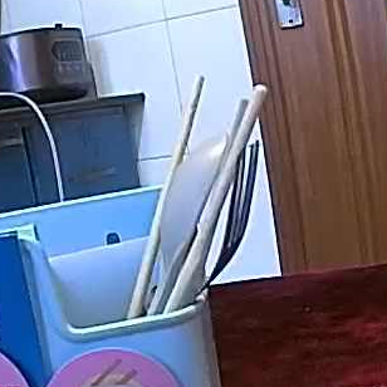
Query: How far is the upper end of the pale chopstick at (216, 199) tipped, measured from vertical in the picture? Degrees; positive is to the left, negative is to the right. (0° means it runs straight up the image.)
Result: -20
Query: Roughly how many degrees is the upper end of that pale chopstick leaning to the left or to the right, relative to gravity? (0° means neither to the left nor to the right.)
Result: 28 degrees right
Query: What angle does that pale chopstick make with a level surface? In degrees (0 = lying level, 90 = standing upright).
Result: 61 degrees
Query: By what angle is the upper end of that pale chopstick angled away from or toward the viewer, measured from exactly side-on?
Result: 4 degrees toward
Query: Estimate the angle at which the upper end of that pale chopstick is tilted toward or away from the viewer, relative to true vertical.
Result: 2 degrees away
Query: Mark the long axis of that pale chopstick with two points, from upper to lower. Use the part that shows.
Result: (258, 83) and (174, 316)
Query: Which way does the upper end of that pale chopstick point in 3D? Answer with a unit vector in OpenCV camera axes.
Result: x=0.33, y=-0.94, z=-0.07
